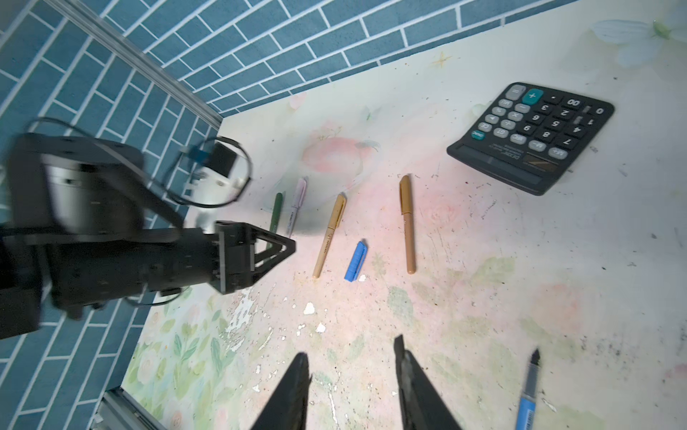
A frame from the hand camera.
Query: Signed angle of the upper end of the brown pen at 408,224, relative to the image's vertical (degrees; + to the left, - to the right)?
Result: 5
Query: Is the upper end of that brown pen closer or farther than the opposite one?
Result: farther
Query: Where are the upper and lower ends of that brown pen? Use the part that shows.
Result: 404,175 and 412,273
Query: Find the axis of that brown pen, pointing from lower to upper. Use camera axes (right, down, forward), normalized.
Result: [0.02, -0.92, 0.40]
